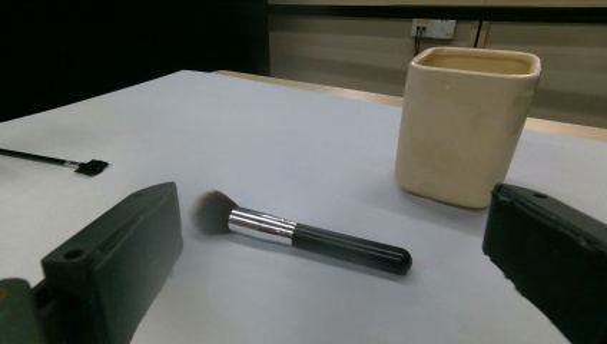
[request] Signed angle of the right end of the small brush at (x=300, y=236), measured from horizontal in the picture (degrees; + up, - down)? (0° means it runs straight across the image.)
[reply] -15
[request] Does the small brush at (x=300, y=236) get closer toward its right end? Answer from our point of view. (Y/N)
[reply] Y
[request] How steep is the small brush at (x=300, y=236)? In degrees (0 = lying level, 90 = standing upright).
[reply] 2 degrees
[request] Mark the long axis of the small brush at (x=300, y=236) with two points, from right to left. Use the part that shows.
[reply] (x=410, y=264) and (x=194, y=208)
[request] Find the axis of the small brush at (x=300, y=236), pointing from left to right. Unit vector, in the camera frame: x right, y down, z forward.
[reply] x=0.94, y=0.19, z=-0.28
